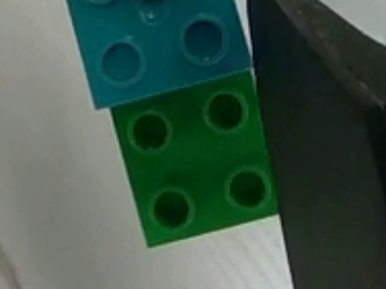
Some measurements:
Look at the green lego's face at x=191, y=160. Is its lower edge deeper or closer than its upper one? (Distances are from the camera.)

Deeper.

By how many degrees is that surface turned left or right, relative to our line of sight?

4 degrees left.

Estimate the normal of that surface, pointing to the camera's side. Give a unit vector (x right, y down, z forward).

x=-0.06, y=0.24, z=-0.97

